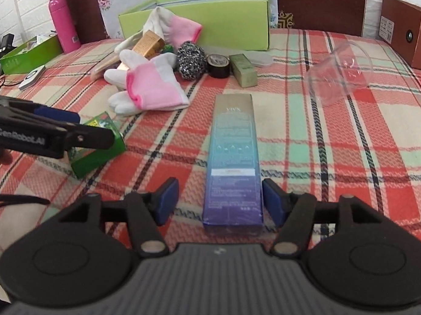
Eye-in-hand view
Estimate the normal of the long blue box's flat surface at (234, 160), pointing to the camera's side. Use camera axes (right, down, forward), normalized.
x=-0.10, y=-0.65, z=-0.75
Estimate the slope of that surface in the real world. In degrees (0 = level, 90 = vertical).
1 deg
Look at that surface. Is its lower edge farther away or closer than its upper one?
closer
